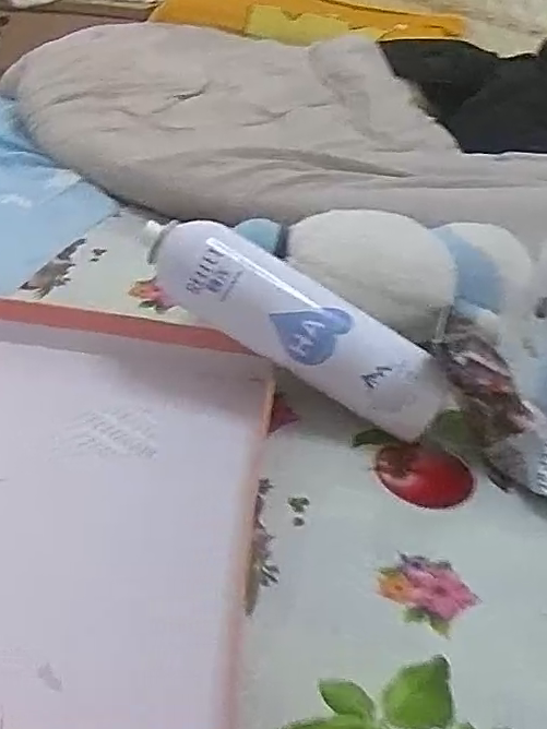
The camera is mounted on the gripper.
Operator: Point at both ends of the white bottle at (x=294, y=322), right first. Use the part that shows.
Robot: (x=444, y=413) and (x=144, y=233)
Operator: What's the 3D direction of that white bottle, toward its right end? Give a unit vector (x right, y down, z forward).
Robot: x=0.86, y=0.51, z=-0.05
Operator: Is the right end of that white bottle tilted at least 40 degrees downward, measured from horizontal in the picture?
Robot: No.
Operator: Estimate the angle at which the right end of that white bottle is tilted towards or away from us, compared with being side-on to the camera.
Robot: Towards us by 3 degrees.
